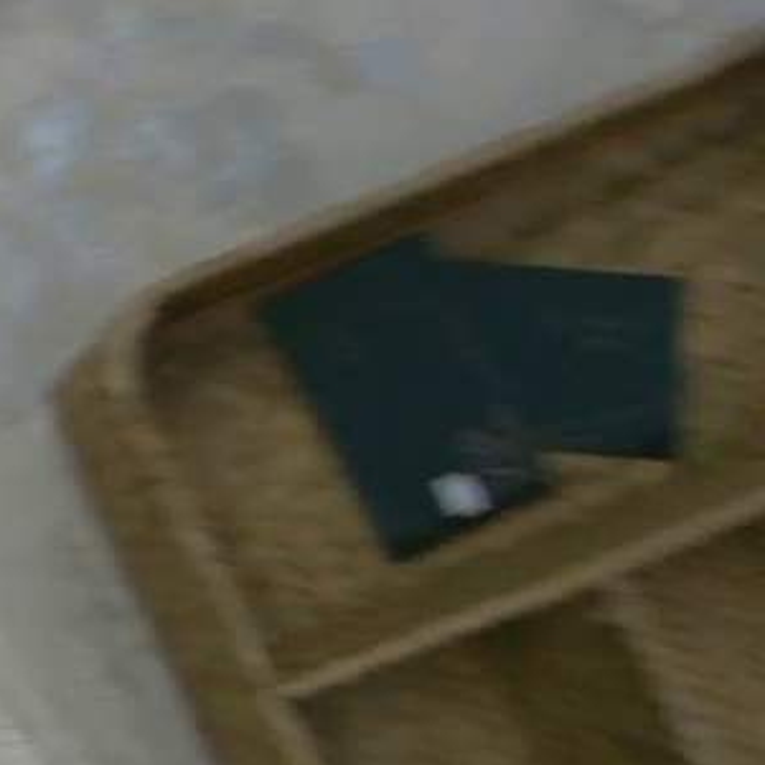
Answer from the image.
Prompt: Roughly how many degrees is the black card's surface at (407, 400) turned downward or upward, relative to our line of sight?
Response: upward by 10 degrees

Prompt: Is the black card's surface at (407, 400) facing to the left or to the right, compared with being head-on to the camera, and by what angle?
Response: to the right by 30 degrees

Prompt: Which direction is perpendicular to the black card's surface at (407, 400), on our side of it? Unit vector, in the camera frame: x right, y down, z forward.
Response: [0.47, -0.17, -0.86]

